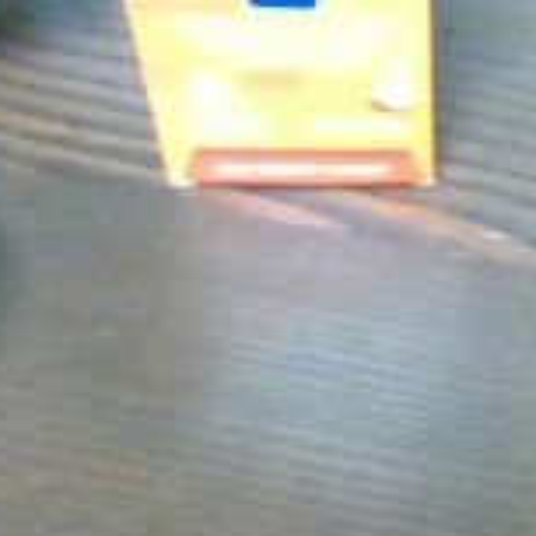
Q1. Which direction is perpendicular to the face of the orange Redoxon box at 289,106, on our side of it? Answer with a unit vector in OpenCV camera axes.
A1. x=-0.03, y=0.63, z=-0.78

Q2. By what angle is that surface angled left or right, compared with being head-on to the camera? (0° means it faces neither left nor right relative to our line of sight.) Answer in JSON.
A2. {"direction": "left", "degrees": 2}

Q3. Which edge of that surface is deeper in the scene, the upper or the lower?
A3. The lower edge

